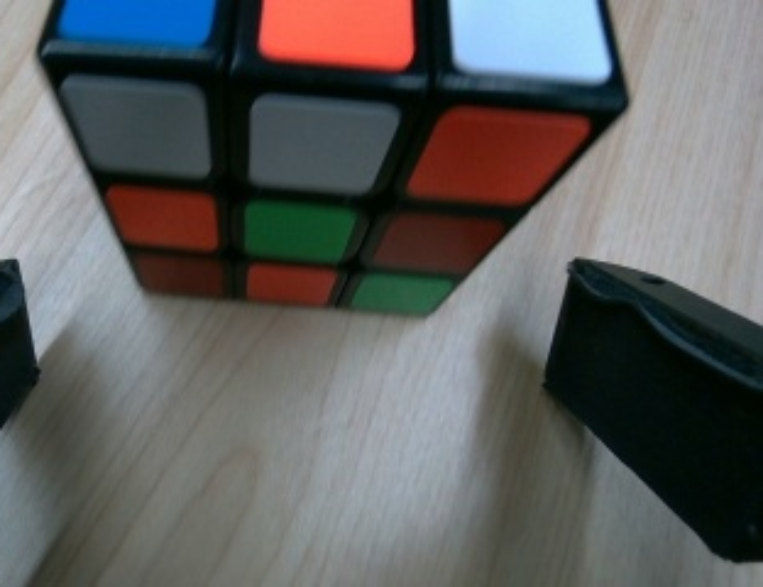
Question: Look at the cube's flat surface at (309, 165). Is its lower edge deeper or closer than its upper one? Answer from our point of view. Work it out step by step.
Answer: Normal (right, down, forward): (0.00, 0.91, -0.41)
Result: deeper

